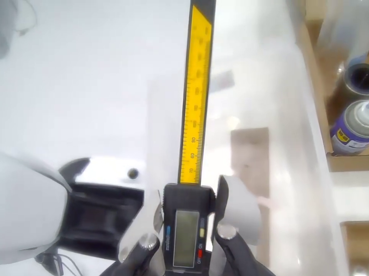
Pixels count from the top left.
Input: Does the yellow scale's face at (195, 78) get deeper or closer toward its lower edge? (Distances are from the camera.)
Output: closer
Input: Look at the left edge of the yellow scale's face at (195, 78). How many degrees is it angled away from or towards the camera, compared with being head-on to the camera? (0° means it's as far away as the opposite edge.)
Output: 3° towards
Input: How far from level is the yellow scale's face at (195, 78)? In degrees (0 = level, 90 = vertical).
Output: 29°
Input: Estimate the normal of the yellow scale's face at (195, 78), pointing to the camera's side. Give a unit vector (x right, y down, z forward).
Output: [-0.01, -0.11, -0.99]
